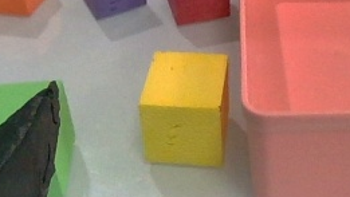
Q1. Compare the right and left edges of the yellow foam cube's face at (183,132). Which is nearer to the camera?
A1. the right edge

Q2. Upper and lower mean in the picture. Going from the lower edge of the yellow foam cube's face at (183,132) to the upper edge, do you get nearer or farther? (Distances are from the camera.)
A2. nearer

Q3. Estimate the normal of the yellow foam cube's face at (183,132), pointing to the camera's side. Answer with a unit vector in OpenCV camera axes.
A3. [-0.20, 0.67, -0.71]

